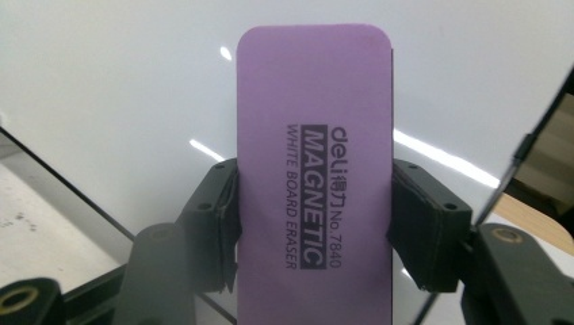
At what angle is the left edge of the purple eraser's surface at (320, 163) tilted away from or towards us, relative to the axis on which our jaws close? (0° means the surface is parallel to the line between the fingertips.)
2 degrees away.
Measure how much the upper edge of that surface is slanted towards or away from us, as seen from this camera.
6 degrees towards.
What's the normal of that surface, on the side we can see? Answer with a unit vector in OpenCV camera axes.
x=-0.03, y=0.10, z=-1.00
